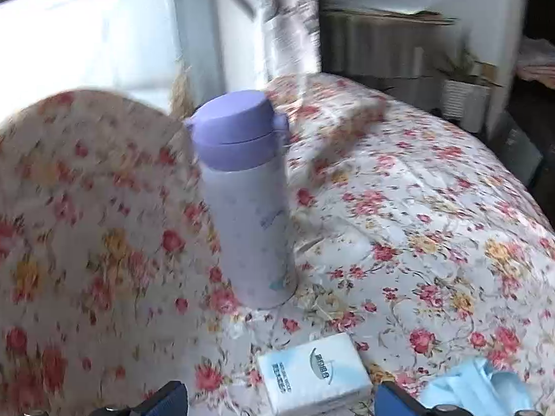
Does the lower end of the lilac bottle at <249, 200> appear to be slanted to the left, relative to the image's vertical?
No.
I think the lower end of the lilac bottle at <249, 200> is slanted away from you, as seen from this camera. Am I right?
Yes.
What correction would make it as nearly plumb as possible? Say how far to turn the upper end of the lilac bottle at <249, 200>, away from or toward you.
Turn it toward me by 4 degrees.
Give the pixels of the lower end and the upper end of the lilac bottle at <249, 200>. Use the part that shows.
<270, 307> and <229, 93>
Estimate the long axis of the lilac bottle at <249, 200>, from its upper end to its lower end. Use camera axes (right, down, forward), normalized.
(0.11, 0.81, 0.57)
